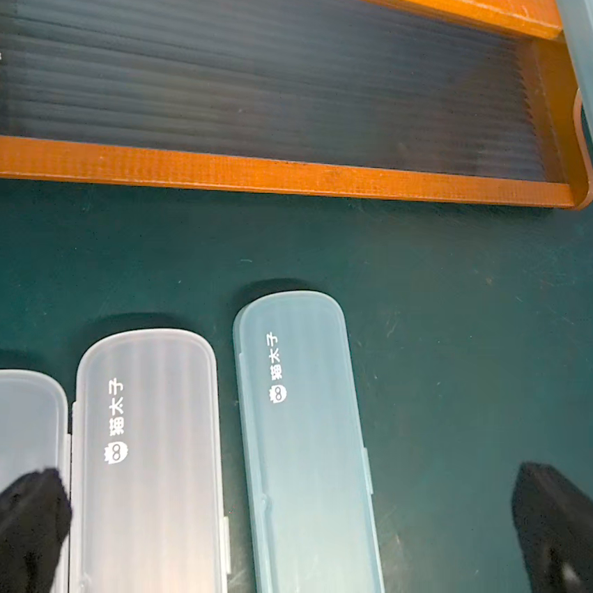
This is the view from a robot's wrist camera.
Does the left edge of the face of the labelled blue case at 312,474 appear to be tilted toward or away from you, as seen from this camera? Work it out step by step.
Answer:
Normal (right, down, forward): (0.42, -0.08, -0.90)
Result: Toward
